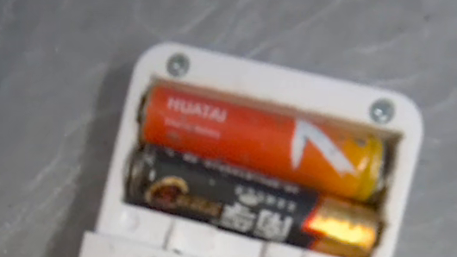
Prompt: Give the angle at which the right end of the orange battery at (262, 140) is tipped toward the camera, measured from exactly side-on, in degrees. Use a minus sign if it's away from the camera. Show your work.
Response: Ends: right (386, 175); left (142, 106)
Axis, left to right (right, down, forward): x=0.96, y=0.26, z=-0.05
Result: 0

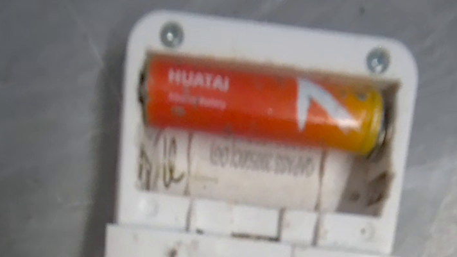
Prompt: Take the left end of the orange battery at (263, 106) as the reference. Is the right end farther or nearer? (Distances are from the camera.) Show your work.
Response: Ends: right (387, 126); left (141, 87)
Axis, left to right (right, down, forward): x=0.99, y=0.13, z=0.08
Result: Farther

